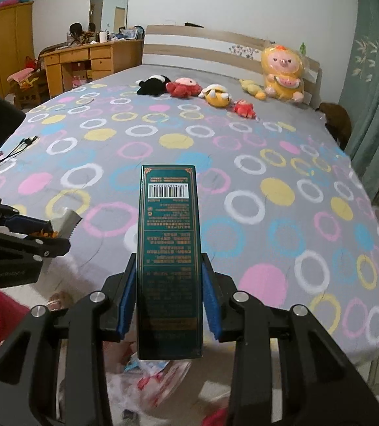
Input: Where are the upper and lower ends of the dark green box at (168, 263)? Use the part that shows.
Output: (169, 164) and (168, 360)
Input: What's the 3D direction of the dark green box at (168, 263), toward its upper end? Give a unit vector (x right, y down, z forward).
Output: x=-0.03, y=-0.93, z=0.36
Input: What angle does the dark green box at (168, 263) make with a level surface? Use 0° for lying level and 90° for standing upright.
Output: 19°
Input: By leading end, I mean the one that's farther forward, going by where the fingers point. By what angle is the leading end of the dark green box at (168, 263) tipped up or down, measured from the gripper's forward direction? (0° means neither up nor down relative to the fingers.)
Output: 53° up
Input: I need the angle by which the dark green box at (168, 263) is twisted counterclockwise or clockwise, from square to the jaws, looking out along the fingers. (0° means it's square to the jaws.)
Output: 0°
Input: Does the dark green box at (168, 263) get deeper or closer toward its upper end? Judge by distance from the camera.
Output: Deeper
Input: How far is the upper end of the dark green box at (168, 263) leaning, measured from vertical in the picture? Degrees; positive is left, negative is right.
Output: 0
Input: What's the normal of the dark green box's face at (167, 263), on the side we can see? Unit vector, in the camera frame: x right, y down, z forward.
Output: x=0.07, y=-0.36, z=-0.93
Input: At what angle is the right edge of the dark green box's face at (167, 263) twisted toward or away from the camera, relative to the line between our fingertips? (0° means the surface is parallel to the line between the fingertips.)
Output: 1° toward the camera
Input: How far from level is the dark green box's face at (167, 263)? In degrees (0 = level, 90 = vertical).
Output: 20°
